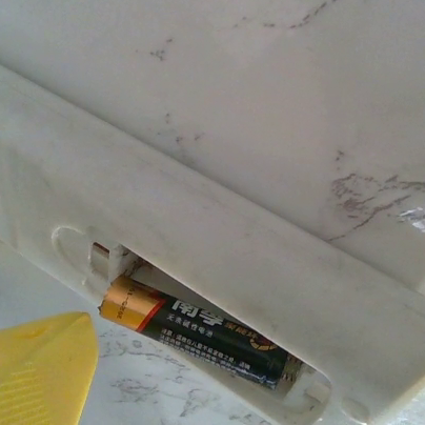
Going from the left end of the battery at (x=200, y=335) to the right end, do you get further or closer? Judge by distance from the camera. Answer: closer
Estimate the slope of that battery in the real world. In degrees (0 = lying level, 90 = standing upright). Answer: 5°
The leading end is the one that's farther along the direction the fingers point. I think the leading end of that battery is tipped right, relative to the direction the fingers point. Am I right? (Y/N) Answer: N
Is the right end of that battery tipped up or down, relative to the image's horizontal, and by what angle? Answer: 24° down
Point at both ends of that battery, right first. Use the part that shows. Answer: (x=295, y=377) and (x=106, y=292)
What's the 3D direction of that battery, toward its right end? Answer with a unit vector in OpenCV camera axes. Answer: [0.90, 0.36, -0.23]
